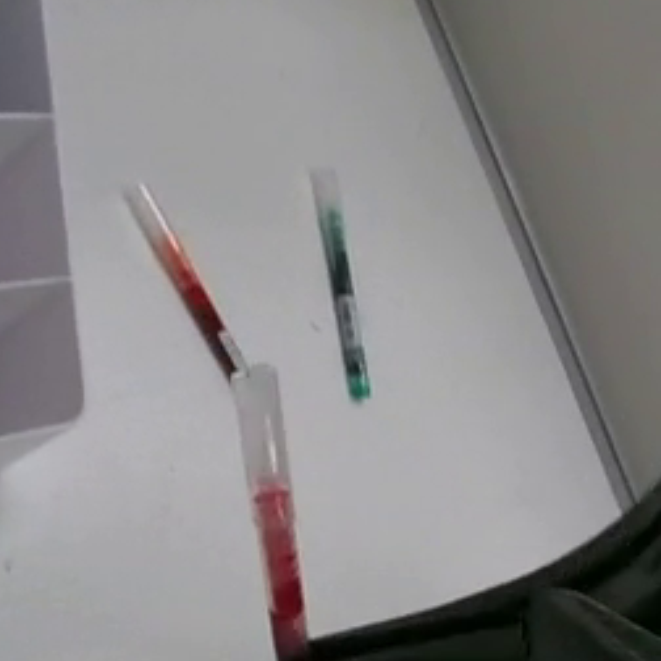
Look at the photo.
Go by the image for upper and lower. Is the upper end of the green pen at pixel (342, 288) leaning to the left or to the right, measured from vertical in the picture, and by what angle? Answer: 10° left.
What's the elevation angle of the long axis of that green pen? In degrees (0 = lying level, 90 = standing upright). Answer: 1°.
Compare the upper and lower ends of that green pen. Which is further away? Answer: Upper.
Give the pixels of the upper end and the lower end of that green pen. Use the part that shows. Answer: (322, 170) and (361, 402)
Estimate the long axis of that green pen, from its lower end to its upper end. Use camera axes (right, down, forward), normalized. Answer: [-0.15, -0.91, 0.39]
